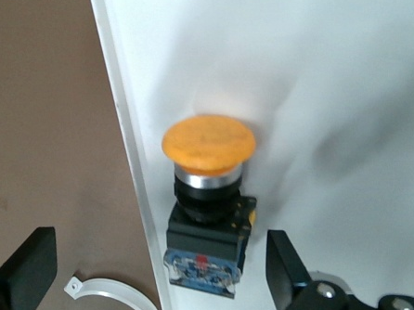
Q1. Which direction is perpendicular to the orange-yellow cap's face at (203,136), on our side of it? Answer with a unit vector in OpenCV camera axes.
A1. (0.02, -0.72, -0.69)

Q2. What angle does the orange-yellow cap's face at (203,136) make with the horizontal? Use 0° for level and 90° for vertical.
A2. 78°

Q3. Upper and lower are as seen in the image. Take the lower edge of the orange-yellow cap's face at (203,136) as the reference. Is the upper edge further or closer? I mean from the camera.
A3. further

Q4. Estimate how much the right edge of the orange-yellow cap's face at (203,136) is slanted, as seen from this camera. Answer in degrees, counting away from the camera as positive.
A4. 2

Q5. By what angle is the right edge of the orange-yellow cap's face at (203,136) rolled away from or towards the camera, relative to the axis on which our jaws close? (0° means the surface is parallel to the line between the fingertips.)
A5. 0°

